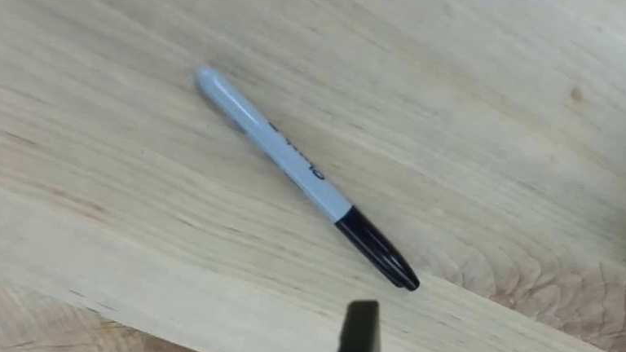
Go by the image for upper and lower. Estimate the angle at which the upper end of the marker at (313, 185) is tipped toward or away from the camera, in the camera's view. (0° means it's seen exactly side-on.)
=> 5 degrees toward
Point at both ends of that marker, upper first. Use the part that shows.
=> (199, 68) and (415, 289)
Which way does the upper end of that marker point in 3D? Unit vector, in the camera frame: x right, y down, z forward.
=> [-0.69, -0.72, -0.07]
